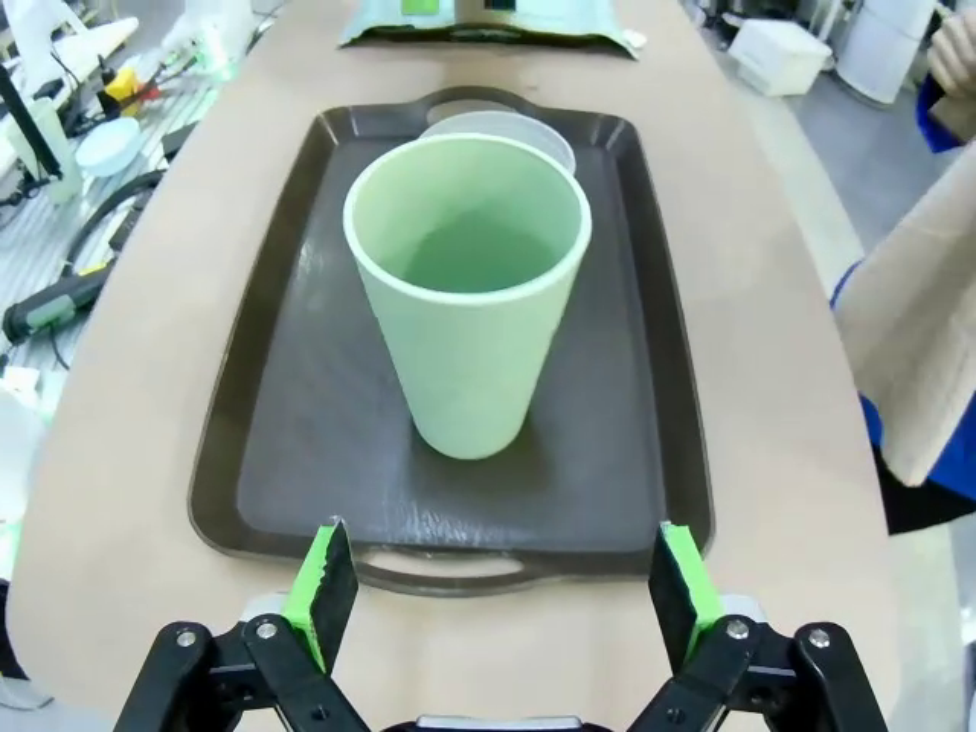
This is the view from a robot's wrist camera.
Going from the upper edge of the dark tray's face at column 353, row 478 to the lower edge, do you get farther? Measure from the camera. No
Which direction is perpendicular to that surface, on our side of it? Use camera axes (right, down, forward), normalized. [0.02, -0.52, -0.85]
